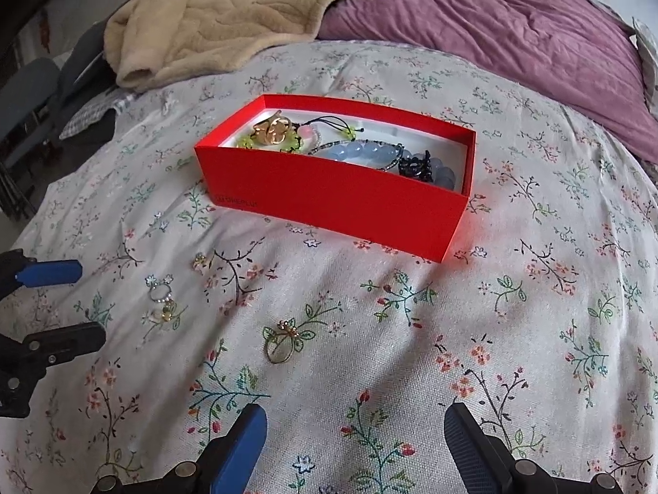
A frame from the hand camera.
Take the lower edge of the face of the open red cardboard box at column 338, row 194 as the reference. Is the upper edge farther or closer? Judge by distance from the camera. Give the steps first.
Normal (right, down, forward): (-0.37, 0.69, -0.62)
Result: Closer.
